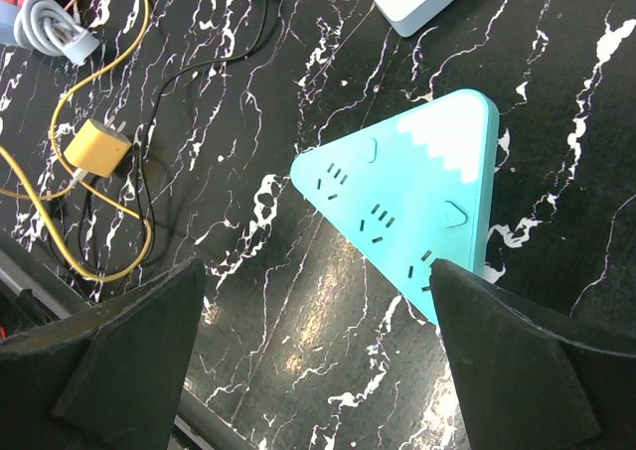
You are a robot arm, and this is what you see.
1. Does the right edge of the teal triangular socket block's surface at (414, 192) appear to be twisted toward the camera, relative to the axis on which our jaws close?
Yep.
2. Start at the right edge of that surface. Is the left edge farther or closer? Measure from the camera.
Farther.
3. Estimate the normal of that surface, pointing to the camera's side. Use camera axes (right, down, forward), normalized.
(-0.55, 0.08, -0.83)
